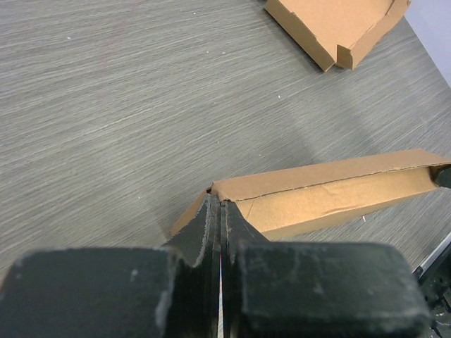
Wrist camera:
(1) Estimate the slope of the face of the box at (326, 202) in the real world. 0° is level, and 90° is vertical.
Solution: 0 degrees.
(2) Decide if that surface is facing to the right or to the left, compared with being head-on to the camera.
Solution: Right.
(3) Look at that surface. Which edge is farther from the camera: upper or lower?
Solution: Upper.
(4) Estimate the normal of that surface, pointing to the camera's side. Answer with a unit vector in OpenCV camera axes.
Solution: [0.34, -0.27, -0.90]
